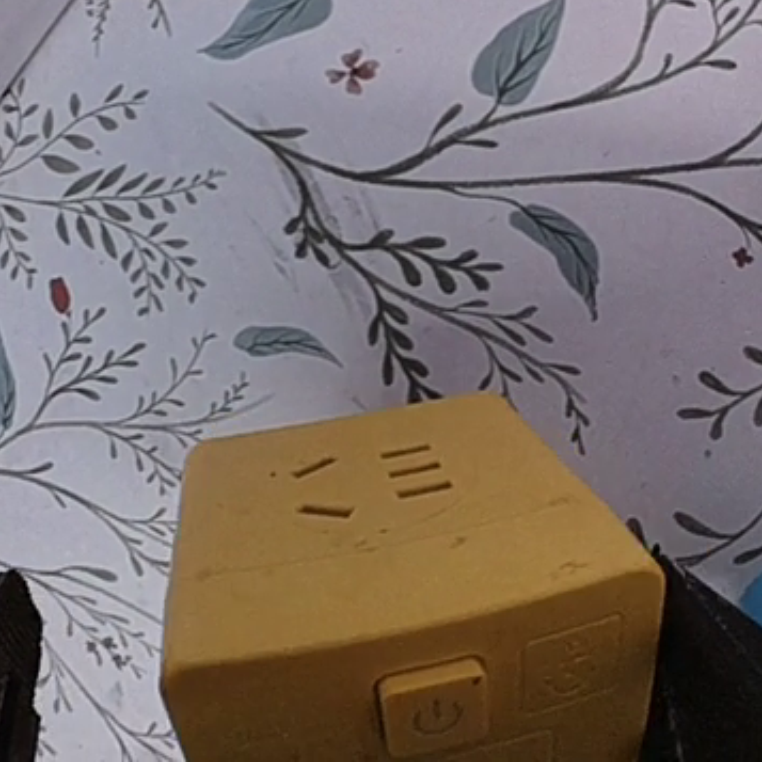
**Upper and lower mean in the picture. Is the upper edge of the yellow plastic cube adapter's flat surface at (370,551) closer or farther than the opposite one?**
farther

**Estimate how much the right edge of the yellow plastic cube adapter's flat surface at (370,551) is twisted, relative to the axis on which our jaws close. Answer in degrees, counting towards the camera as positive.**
8

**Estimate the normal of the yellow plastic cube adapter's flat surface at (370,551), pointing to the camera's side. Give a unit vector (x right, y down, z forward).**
(-0.14, -0.94, -0.32)

